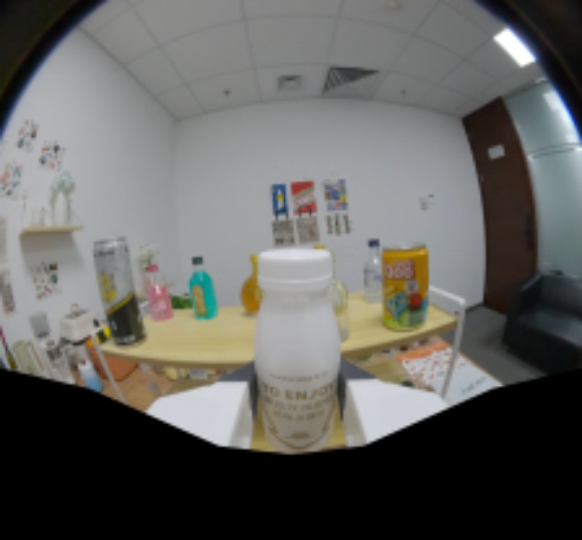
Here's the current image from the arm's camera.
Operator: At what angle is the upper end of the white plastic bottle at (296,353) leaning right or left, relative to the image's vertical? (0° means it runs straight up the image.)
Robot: 2° left.
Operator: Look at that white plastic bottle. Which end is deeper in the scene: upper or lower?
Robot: The lower end.
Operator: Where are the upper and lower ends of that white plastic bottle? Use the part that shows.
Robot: (291,250) and (300,452)
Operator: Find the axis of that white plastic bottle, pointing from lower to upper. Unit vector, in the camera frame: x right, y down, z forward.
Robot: [-0.04, -0.99, -0.13]
